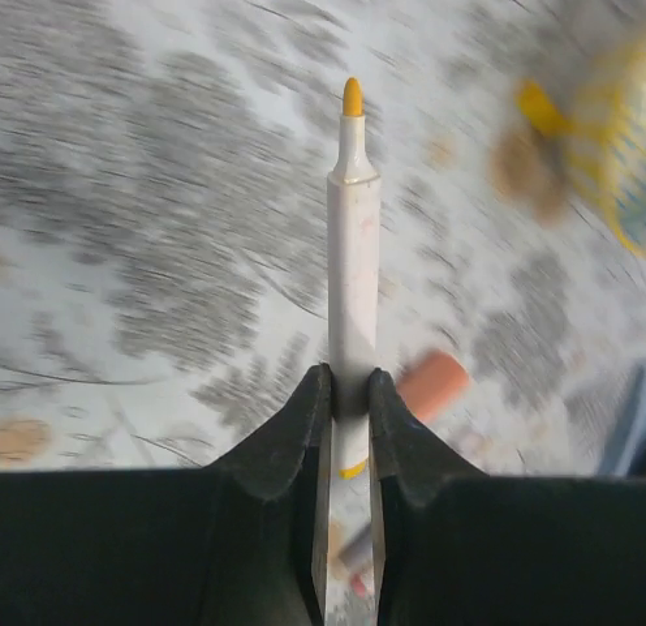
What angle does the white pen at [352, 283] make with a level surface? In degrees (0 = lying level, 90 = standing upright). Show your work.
Ends: upper [354, 78]; lower [350, 478]
Axis, lower to upper (right, down, forward): (-0.02, -0.90, -0.43)
Up: (0.45, 0.39, -0.80)
Result: 1 degree
